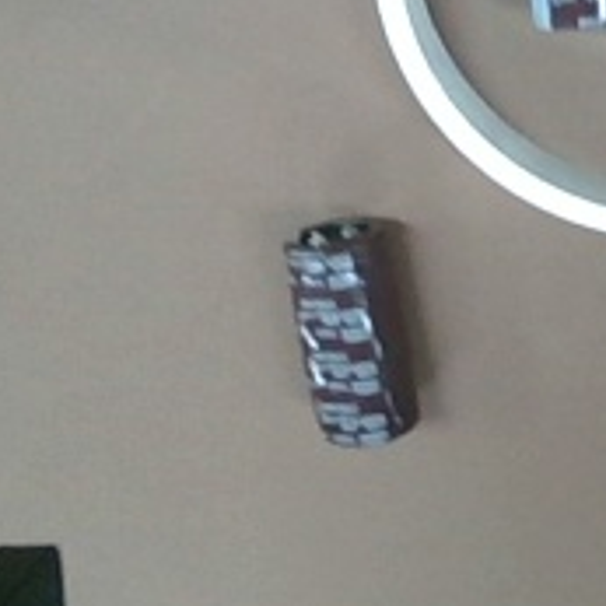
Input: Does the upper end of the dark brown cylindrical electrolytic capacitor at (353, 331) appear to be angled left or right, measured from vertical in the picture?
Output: Left
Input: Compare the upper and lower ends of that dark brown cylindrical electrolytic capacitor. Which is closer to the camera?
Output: Upper
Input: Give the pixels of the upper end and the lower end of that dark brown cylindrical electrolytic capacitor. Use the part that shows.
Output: (334, 219) and (374, 444)
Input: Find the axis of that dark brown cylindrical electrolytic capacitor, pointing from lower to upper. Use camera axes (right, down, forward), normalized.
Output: (-0.18, -0.94, -0.30)
